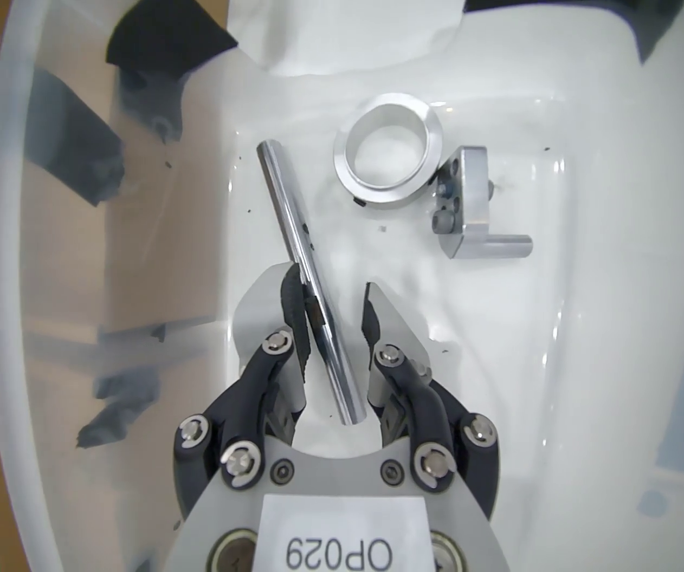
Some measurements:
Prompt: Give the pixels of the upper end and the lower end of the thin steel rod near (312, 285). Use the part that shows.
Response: (267, 140) and (356, 423)

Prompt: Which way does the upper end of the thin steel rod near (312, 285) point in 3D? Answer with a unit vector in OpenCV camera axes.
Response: (-0.31, -0.95, 0.09)

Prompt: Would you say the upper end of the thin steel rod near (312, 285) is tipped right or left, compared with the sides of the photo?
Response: left

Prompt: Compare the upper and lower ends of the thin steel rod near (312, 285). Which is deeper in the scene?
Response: the upper end

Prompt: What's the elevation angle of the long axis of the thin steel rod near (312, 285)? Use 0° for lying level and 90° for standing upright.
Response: 2°

